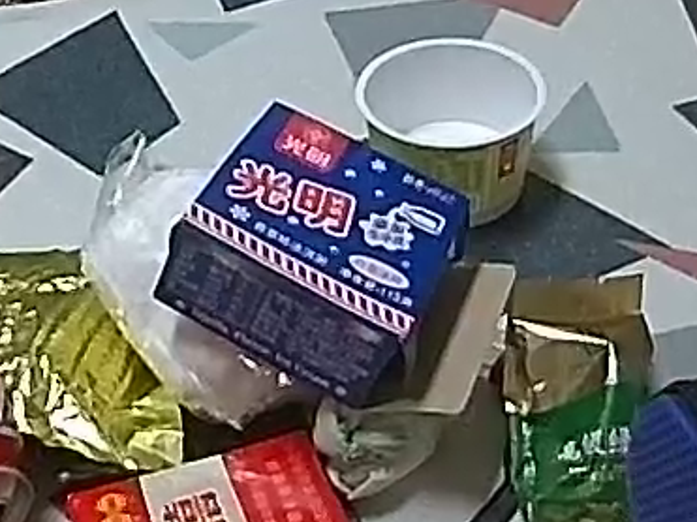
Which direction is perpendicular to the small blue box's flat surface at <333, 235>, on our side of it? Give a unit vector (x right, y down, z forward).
(0.30, -0.65, -0.70)
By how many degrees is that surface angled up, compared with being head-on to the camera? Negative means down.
44
